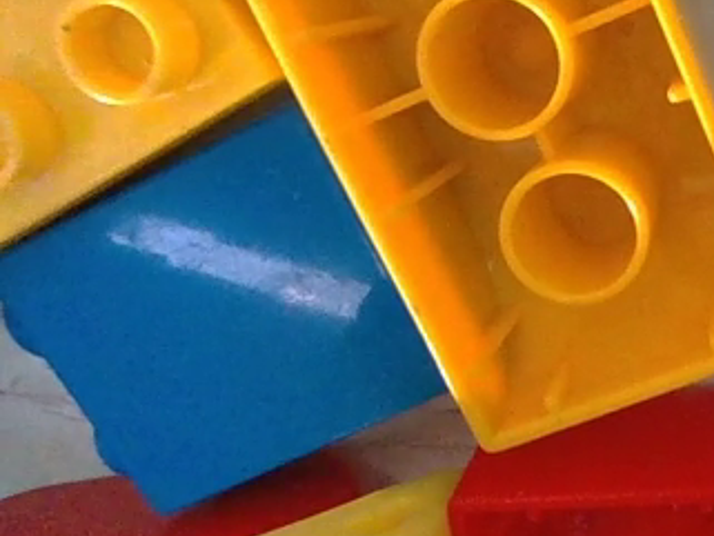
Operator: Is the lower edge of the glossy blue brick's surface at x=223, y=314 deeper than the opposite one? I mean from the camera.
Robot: Yes.
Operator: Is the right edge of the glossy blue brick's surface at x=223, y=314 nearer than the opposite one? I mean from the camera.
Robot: Yes.
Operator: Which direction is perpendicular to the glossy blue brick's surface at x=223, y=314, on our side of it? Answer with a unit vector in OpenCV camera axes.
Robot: (-0.37, 0.34, -0.87)
